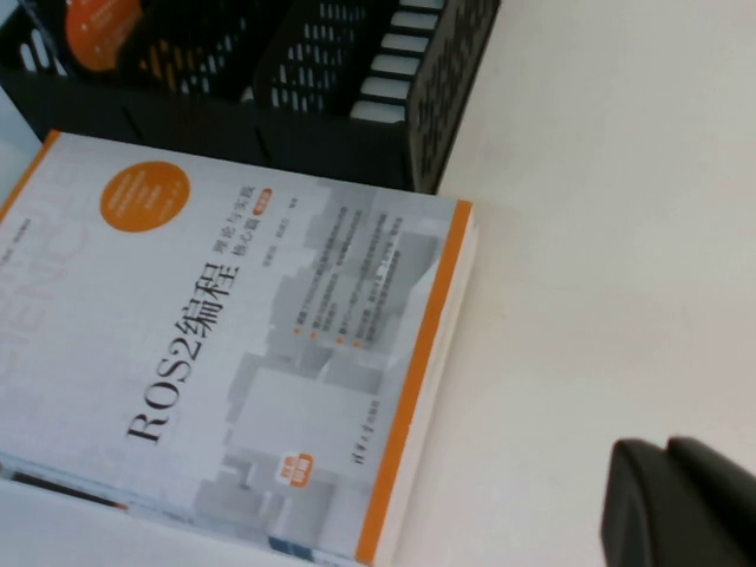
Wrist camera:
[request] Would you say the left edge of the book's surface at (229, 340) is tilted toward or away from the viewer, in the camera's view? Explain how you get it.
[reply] Normal (right, down, forward): (-0.12, -0.51, -0.85)
Result: away
